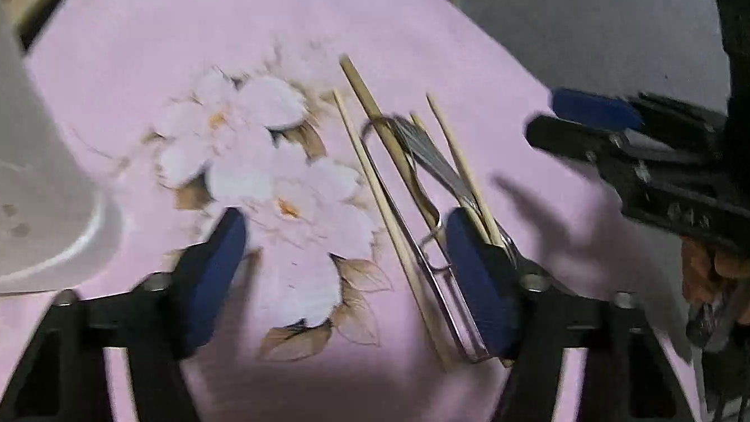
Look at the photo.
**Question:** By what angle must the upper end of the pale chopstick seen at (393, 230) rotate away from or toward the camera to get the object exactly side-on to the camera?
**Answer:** turn it 26 degrees toward the camera

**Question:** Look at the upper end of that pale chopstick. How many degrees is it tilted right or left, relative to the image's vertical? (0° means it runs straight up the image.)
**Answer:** 23 degrees left

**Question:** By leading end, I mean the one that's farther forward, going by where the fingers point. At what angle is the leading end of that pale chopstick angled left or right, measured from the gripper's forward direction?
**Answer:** 19 degrees left

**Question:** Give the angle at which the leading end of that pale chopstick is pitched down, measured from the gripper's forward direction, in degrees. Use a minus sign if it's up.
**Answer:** -31

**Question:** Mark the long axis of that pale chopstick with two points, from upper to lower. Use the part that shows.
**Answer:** (334, 90) and (450, 369)

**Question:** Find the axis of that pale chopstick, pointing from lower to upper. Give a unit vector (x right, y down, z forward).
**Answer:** [-0.33, -0.84, 0.43]

